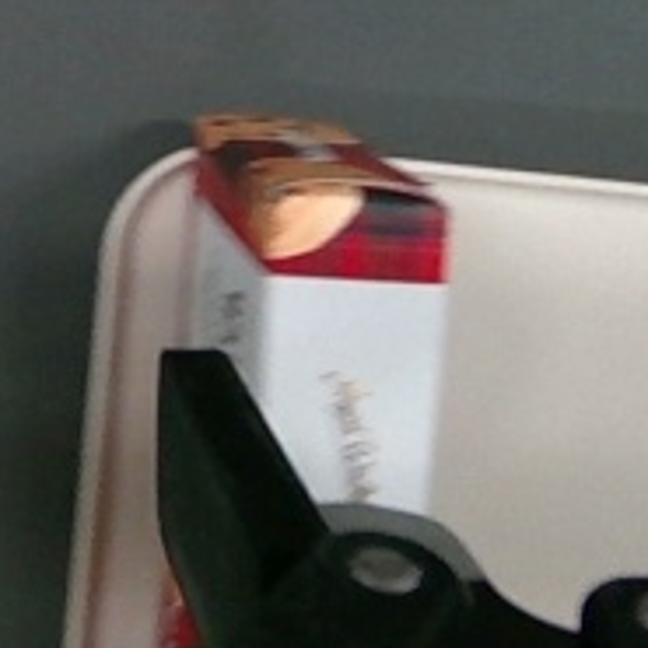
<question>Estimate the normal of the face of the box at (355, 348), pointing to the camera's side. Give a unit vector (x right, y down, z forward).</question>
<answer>(0.24, 0.26, -0.94)</answer>
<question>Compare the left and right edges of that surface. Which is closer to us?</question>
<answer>left</answer>
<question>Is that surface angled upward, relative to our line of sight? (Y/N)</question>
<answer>N</answer>
